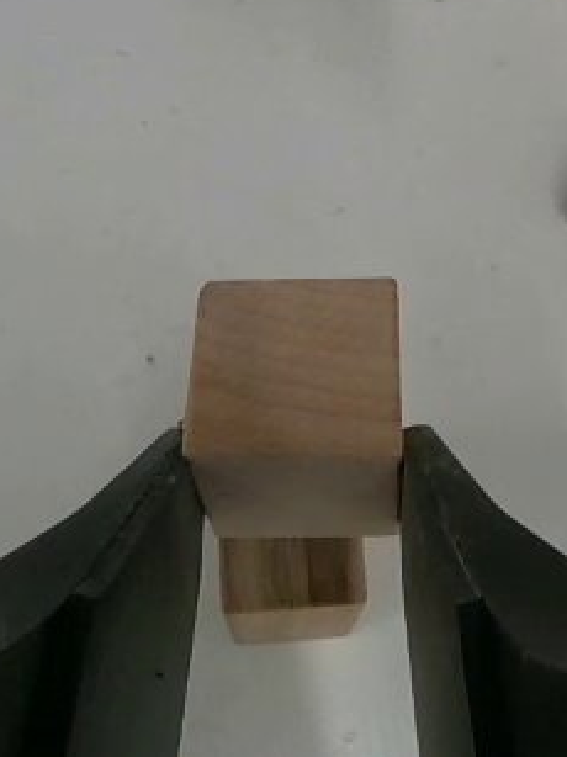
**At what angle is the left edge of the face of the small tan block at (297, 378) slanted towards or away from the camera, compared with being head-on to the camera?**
away by 5°

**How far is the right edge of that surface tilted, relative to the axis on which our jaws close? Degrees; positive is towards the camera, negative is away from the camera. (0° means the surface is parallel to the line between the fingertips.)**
2

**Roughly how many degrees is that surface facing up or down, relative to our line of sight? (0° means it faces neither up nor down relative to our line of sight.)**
up by 28°

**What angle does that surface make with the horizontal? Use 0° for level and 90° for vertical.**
9°

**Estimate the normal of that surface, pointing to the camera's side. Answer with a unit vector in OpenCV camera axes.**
x=-0.09, y=-0.47, z=-0.88

